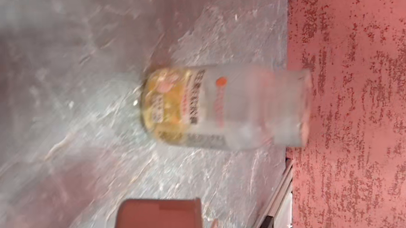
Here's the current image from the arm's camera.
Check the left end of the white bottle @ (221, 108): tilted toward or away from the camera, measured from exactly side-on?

Away from the camera.

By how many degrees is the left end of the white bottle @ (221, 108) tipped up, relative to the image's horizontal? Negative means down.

2

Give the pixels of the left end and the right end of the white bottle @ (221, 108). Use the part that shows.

(141, 105) and (310, 111)

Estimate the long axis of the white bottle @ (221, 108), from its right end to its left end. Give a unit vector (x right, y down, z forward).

x=-0.95, y=-0.04, z=0.30

